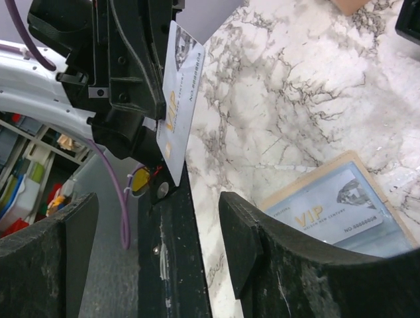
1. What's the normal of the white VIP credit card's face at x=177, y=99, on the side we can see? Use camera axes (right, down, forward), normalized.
(-0.90, 0.06, -0.43)
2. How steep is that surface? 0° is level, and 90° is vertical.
34 deg.
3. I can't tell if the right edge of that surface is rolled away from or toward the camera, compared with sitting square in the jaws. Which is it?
Toward.
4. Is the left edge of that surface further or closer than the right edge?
Further.
